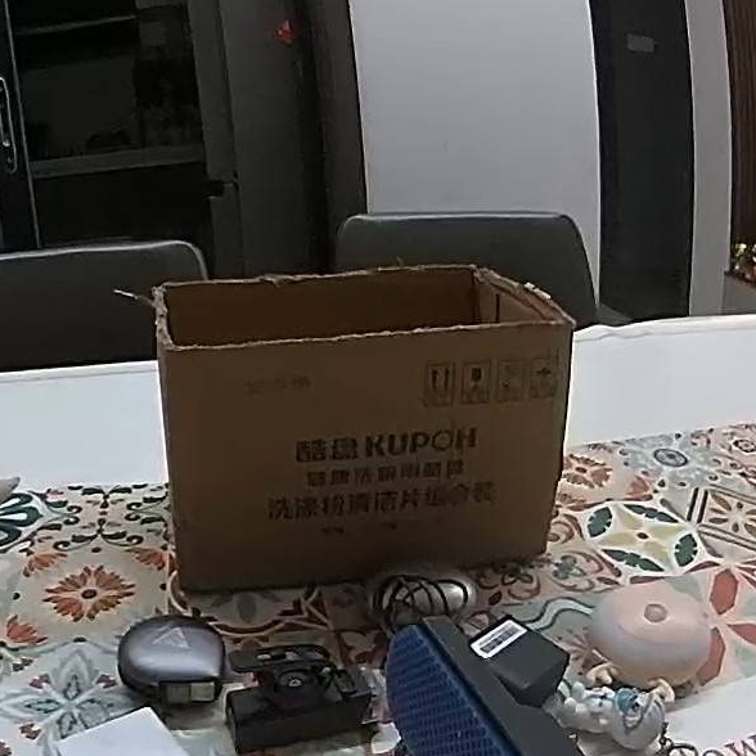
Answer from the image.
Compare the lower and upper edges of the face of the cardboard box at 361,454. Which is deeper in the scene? The lower edge.
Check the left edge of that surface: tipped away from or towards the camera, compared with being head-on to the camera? Towards the camera.
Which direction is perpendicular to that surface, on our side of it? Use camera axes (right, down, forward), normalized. (0.25, 0.36, -0.90)
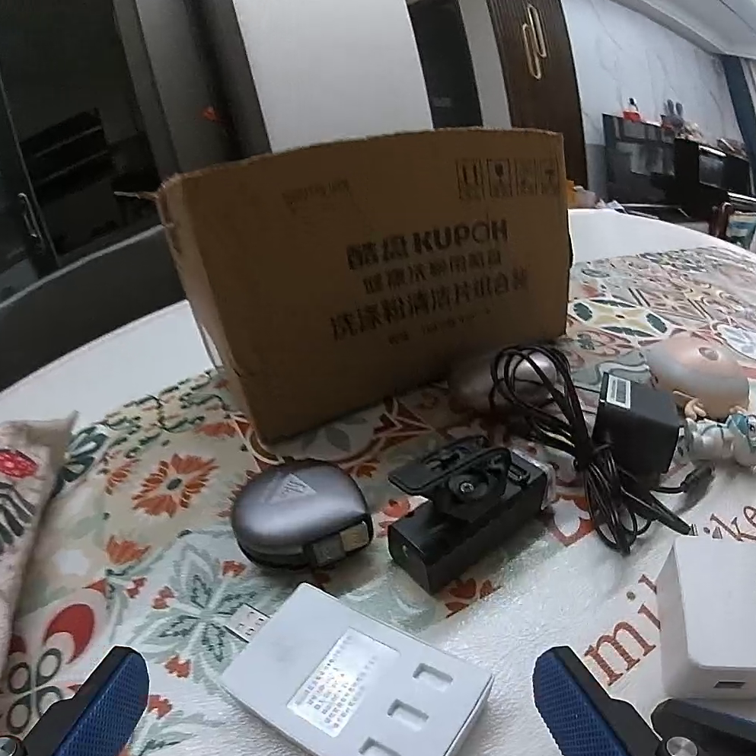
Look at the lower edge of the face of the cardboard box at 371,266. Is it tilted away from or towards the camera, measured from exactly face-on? Away from the camera.
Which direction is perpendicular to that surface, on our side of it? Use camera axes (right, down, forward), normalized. (0.47, 0.38, -0.80)
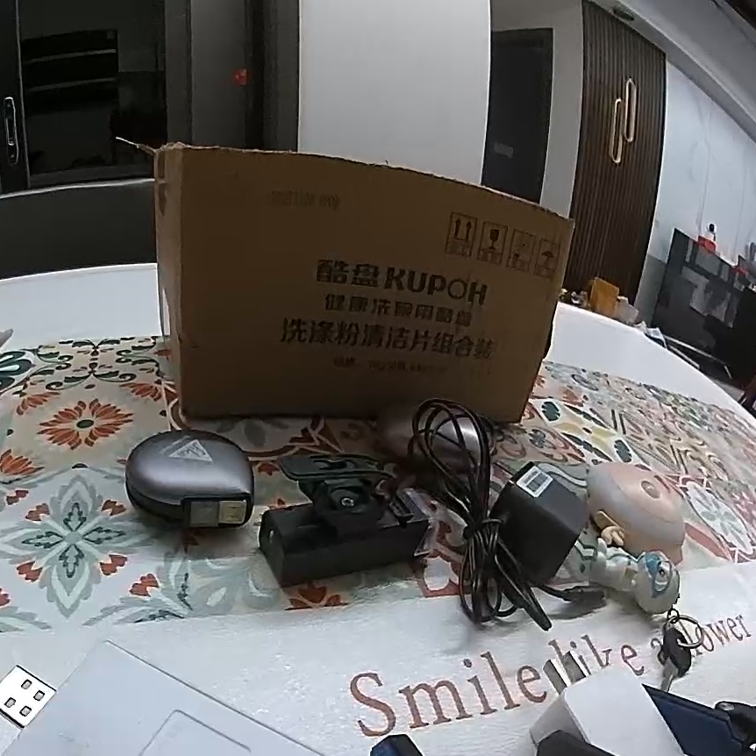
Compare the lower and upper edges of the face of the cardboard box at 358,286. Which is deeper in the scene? The lower edge.
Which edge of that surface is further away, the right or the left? The right edge.
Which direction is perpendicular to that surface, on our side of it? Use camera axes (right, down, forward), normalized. (0.37, 0.45, -0.81)
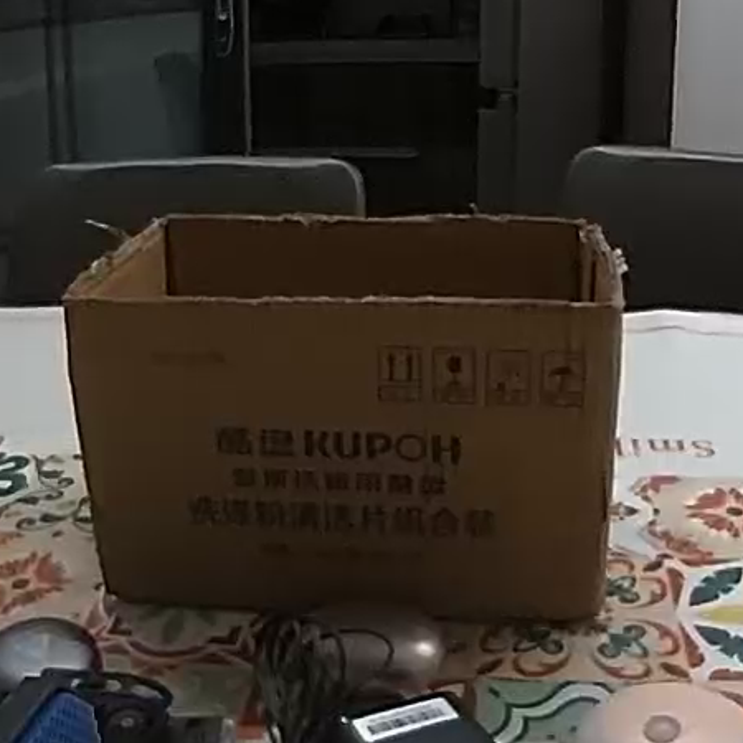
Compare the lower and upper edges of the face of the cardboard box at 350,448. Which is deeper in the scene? The lower edge.
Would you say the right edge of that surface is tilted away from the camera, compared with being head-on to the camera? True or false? False.
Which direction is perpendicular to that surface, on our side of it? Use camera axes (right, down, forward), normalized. (-0.13, 0.38, -0.91)
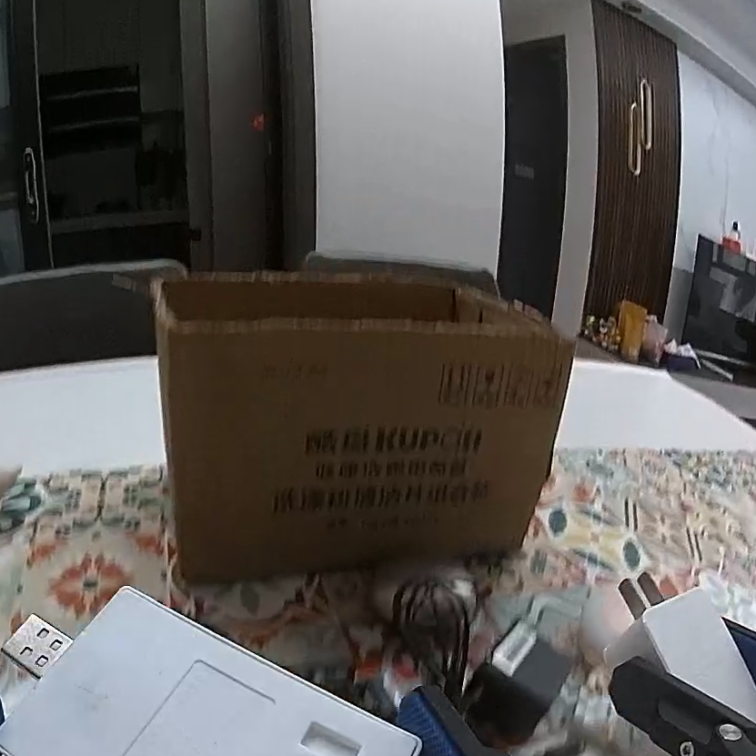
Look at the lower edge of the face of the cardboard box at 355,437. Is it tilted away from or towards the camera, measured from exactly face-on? Away from the camera.
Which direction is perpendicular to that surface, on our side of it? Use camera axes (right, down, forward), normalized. (0.35, 0.36, -0.86)
